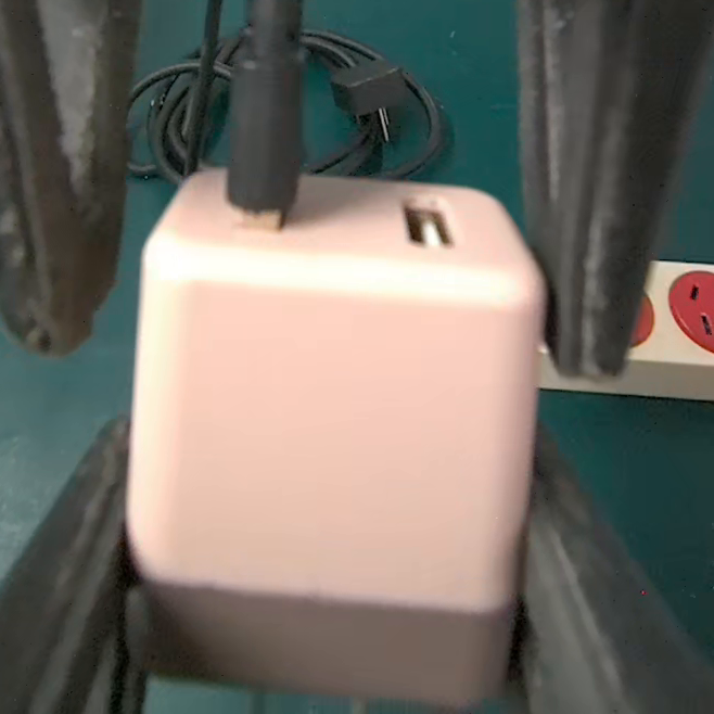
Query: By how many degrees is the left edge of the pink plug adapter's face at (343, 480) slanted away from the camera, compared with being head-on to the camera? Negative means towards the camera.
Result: -4
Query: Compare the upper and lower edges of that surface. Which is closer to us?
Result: upper
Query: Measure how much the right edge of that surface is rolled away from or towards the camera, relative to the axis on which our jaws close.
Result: away by 1 degree
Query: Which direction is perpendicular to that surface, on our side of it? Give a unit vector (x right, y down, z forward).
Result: x=0.08, y=0.45, z=-0.89
